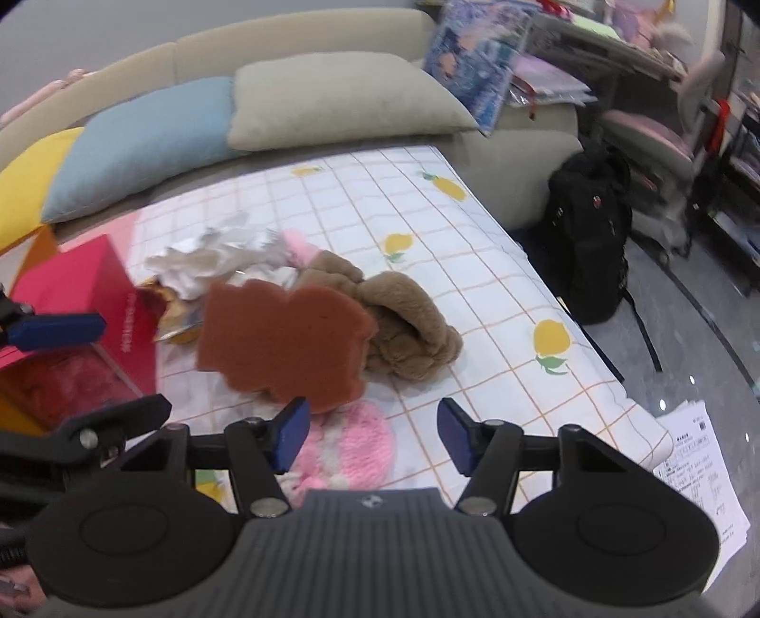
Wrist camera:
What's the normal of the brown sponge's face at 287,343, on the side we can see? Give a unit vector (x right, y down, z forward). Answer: (-0.22, 0.03, -0.98)
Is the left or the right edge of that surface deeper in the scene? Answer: the left edge
